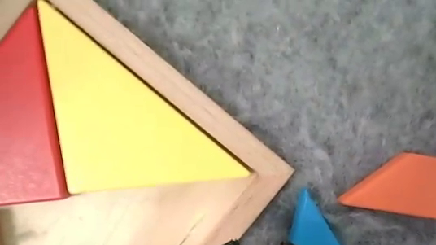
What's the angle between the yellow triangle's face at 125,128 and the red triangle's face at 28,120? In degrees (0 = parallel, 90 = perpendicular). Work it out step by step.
Normal (right, down, forward): [-0.03, -0.06, -1.00]
Other normal: [-0.04, -0.07, -1.00]
Result: 1 deg

